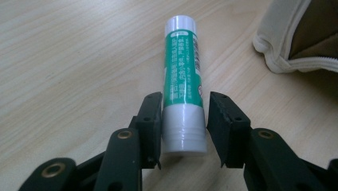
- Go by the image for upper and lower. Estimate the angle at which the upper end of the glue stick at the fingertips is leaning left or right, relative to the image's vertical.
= left by 3 degrees
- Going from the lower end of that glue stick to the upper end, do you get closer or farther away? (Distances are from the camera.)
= farther away
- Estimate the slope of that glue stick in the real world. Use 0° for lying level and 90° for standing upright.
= 2 degrees
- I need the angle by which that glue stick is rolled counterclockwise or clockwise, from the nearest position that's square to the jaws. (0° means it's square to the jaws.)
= 0 degrees
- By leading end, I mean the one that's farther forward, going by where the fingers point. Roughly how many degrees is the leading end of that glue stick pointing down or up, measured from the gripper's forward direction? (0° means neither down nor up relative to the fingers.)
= up by 46 degrees
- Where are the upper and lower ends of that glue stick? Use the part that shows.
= (179, 15) and (185, 155)
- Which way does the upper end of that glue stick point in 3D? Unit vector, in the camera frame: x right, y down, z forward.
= (-0.01, -0.90, 0.44)
